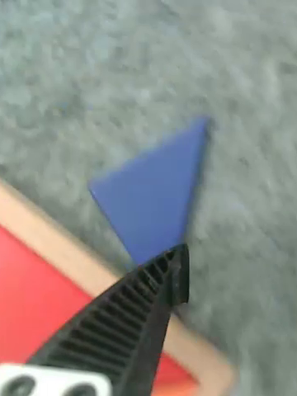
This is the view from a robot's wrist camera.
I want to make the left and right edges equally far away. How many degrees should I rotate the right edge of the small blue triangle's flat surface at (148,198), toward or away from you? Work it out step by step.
Normal (right, down, forward): (0.02, 0.00, -1.00)
Result: turn it 1 degree toward me

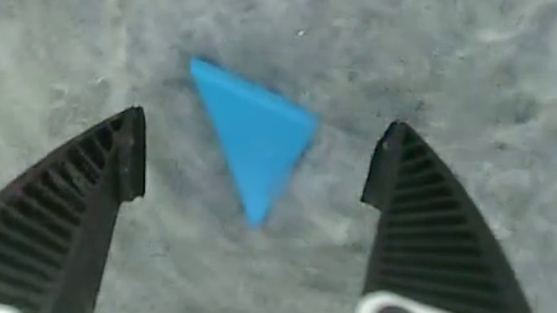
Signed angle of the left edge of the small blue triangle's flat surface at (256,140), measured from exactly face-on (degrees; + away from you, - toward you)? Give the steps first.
Normal (right, down, forward): (0.06, 0.44, -0.90)
Result: -2

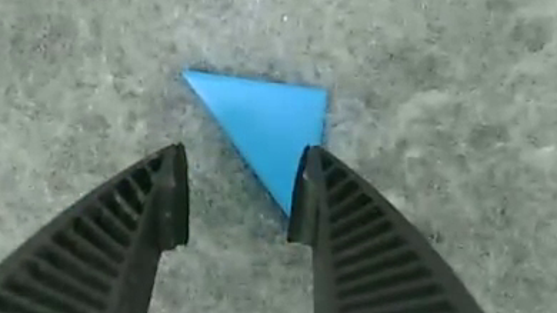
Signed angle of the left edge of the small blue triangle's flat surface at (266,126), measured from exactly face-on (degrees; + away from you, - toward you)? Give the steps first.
Normal (right, down, forward): (0.03, 0.16, -0.99)
Result: -1

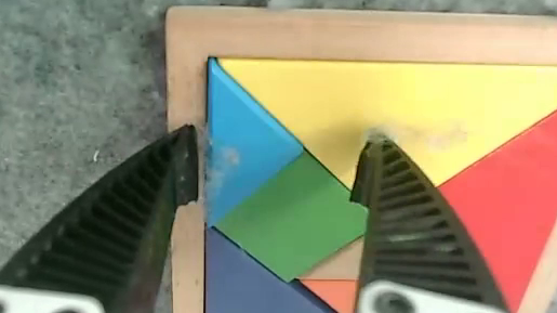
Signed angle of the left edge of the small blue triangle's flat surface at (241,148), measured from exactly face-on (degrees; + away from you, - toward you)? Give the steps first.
Normal (right, down, forward): (0.10, 0.60, -0.79)
Result: -2

